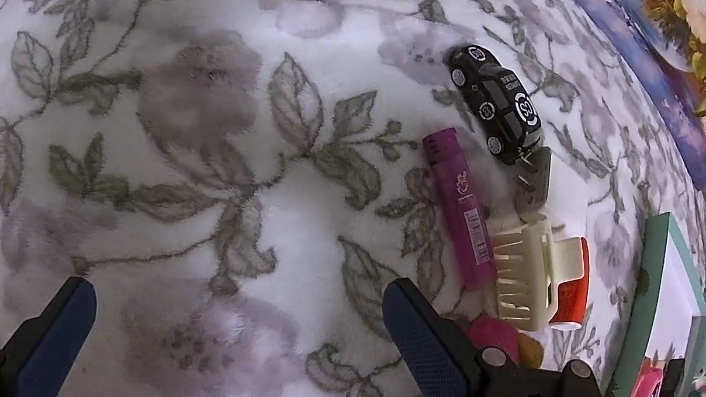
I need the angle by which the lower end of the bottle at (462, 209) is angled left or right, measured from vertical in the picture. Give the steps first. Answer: Ends: lower (481, 288); upper (436, 131)
Result: 16° right
